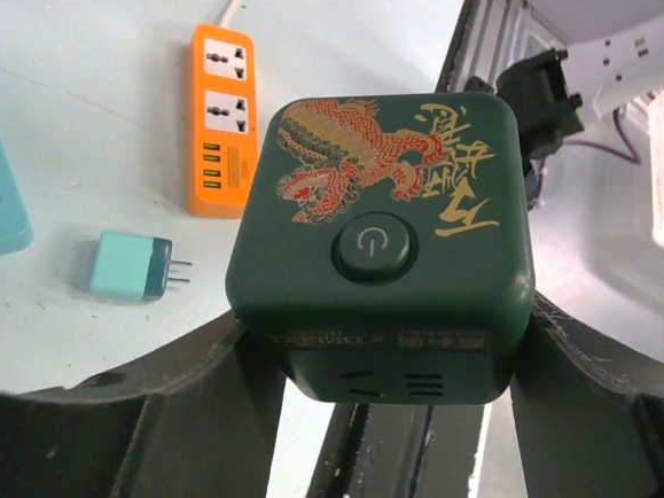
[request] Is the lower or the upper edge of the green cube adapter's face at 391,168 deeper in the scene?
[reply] upper
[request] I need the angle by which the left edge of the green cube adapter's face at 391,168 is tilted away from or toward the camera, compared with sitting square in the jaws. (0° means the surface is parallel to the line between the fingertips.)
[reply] away by 4 deg
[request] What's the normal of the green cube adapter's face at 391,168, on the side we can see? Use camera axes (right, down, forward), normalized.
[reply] (-0.20, -0.52, -0.83)
